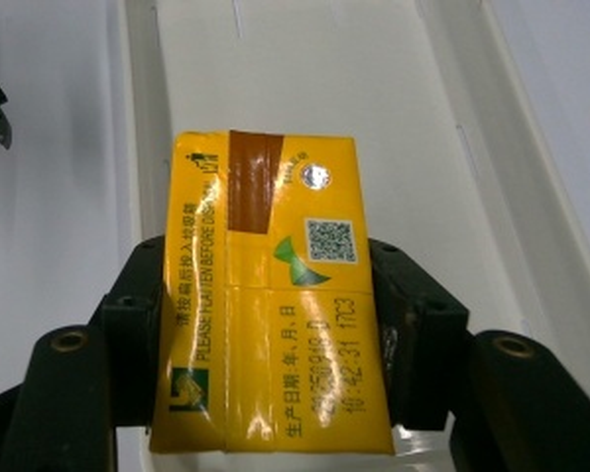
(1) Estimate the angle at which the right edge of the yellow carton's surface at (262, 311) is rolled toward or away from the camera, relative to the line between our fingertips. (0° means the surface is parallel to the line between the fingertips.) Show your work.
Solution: Normal (right, down, forward): x=0.19, y=-0.36, z=-0.92
Line between the fingertips: x=0.98, y=0.01, z=0.18
Result: Away from the camera by 1°.
